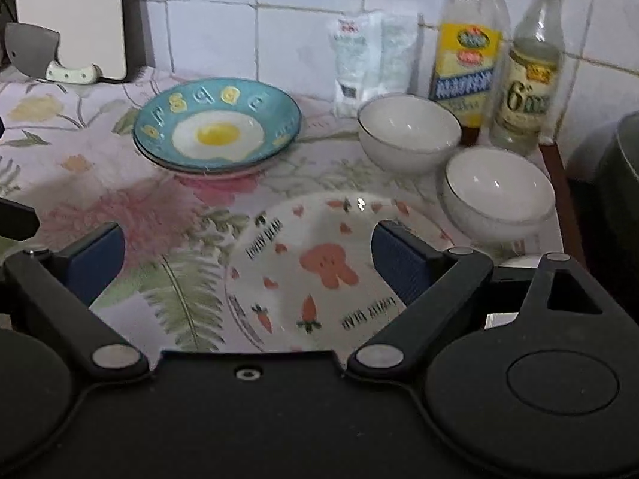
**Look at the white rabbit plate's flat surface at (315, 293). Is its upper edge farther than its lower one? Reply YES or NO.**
YES

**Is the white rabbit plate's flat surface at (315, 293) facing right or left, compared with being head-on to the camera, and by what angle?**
5 deg right.

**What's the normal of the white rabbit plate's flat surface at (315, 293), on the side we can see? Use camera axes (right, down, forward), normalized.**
(0.06, -0.67, -0.74)

